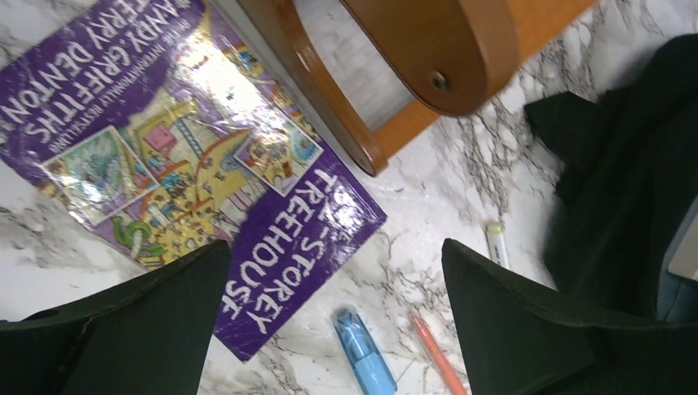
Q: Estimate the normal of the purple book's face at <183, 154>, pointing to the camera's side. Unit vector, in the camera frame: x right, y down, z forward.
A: (0.31, 0.14, -0.94)
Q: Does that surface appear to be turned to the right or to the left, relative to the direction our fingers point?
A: Right
